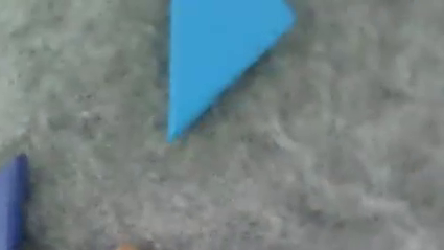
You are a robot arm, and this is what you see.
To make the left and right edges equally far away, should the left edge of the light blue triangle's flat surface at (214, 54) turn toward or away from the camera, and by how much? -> 0°.
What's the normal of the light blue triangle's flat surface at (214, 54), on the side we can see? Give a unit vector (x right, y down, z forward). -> [0.01, 0.06, -1.00]
